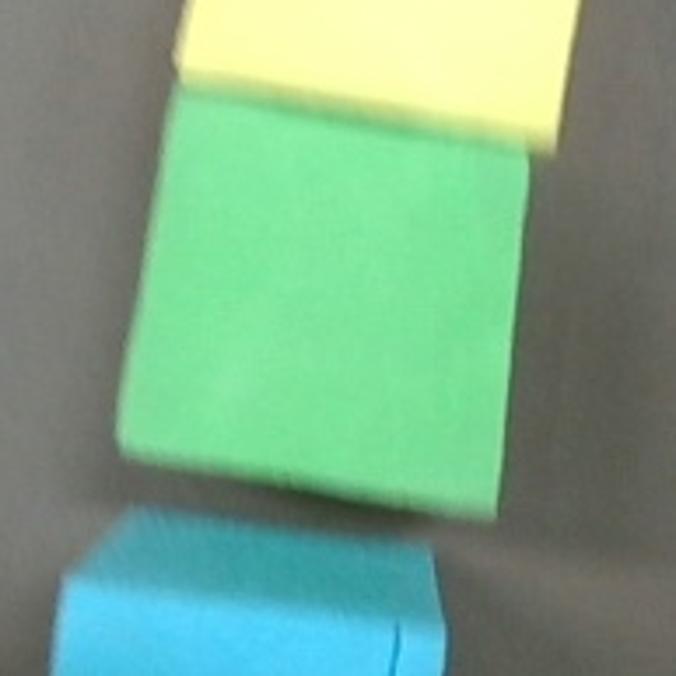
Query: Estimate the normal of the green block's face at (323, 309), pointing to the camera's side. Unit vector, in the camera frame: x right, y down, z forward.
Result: (-0.01, -0.02, -1.00)
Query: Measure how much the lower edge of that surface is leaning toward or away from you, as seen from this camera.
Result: 2° toward me
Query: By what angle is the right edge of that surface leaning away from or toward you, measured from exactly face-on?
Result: 1° toward me
